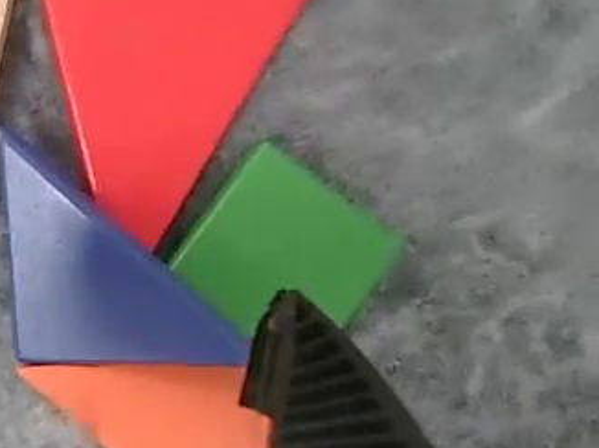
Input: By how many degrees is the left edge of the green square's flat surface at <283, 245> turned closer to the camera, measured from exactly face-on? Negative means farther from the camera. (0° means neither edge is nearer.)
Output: 15
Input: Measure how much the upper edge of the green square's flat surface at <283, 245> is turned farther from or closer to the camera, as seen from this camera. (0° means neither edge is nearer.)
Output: 0°.
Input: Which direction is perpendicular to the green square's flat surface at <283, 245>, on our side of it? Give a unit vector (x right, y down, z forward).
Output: [0.28, -0.02, -0.96]
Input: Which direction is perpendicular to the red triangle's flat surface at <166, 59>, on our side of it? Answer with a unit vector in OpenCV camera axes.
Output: [0.33, 0.00, -0.94]
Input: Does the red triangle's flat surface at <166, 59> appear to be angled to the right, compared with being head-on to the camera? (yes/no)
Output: Yes.
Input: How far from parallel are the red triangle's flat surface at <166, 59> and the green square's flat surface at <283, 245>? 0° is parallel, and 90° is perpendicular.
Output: 3°.
